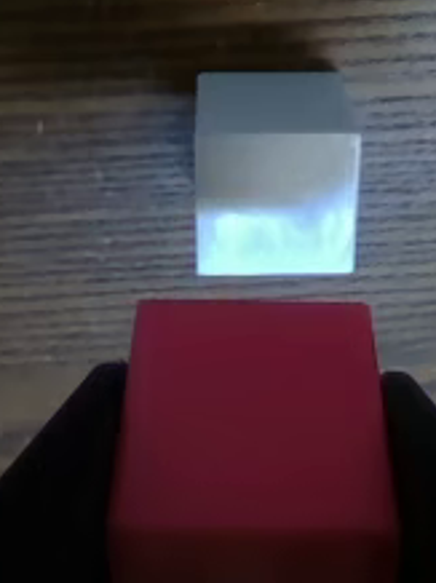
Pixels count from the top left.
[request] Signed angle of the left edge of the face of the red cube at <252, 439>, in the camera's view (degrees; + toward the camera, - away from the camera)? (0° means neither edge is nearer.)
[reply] 2
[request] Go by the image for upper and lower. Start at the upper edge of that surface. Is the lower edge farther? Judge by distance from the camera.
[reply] no
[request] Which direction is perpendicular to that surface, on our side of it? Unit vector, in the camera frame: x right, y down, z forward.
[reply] [0.00, -0.68, -0.73]
